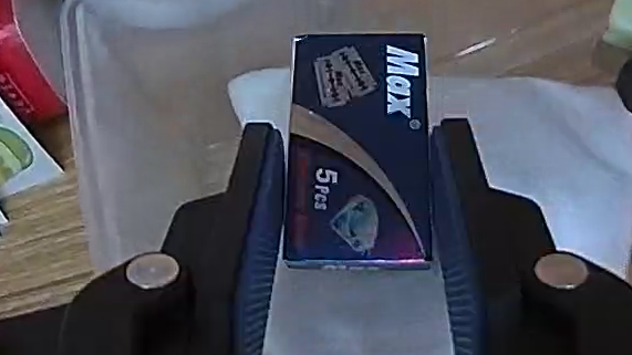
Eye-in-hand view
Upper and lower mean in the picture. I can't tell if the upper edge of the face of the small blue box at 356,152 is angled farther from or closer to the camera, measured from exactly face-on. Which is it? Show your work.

Normal (right, down, forward): x=-0.10, y=-0.27, z=-0.96
Result: Farther.

